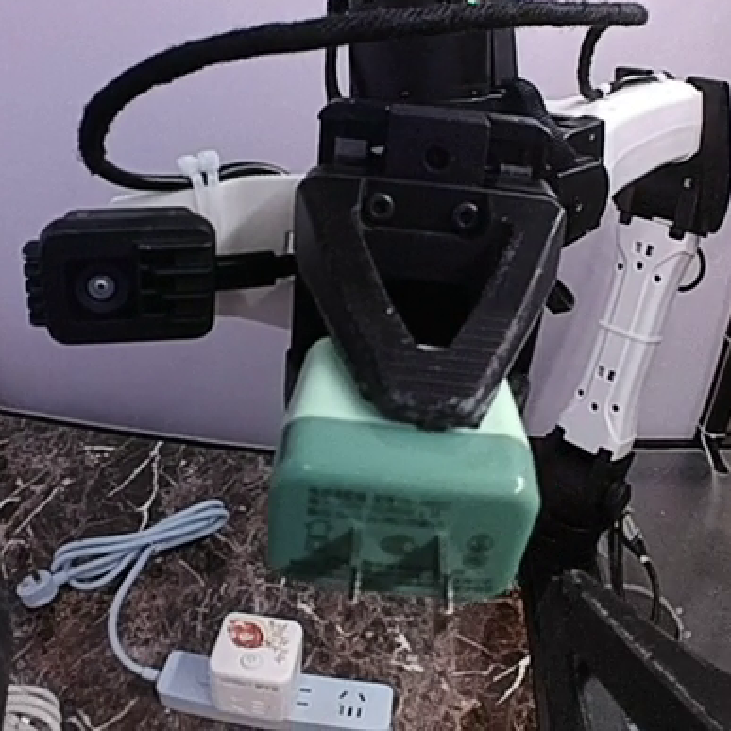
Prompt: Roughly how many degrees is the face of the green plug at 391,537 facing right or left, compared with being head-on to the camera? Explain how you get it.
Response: Normal (right, down, forward): x=-0.04, y=0.36, z=-0.93
Result: 0 deg

